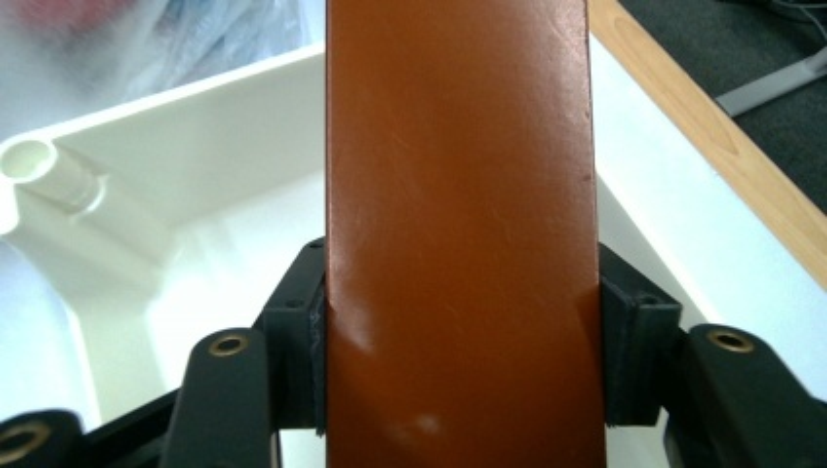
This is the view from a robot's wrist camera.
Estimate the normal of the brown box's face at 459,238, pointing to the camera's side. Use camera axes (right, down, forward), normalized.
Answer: (0.02, -0.06, -1.00)
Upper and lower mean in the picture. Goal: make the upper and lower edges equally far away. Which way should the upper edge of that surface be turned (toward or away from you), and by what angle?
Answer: Turn it 3° toward me
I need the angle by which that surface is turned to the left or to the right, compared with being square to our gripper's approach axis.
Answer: 1° right
